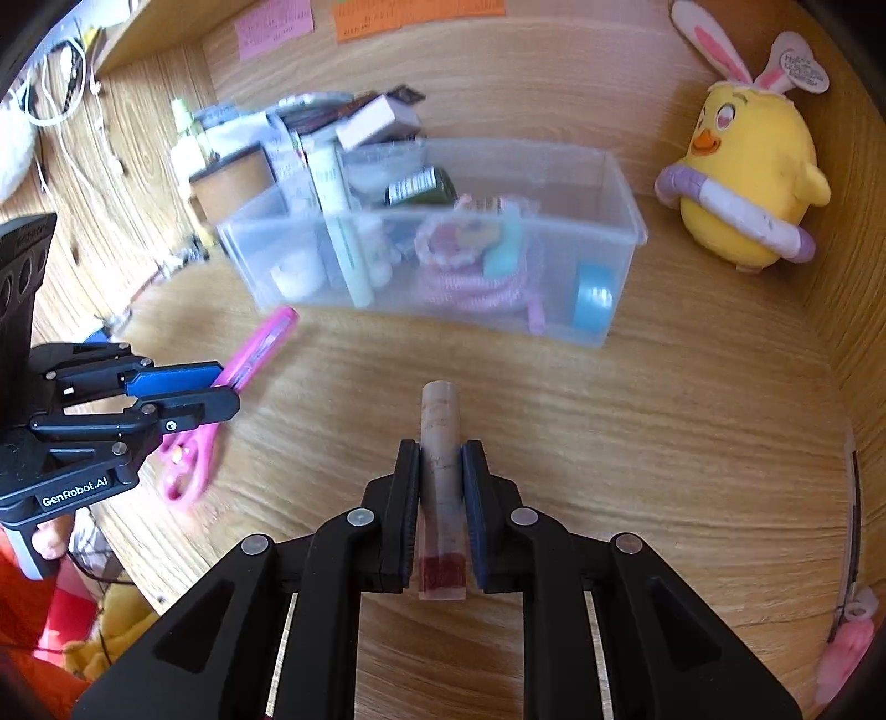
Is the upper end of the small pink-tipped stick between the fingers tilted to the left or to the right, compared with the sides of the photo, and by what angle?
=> To the left by 1 degree.
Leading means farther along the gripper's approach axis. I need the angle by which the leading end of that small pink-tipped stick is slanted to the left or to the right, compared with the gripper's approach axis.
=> To the left by 1 degree.
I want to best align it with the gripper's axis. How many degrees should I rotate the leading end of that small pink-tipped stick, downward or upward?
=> Turn it downward by 36 degrees.
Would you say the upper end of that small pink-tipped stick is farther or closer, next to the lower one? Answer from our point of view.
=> Farther.
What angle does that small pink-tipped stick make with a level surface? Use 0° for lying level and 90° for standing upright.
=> 2 degrees.
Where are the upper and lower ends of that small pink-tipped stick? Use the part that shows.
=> <439, 381> and <445, 599>
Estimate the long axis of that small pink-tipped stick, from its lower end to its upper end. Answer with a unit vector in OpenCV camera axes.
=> [-0.03, -0.76, 0.65]
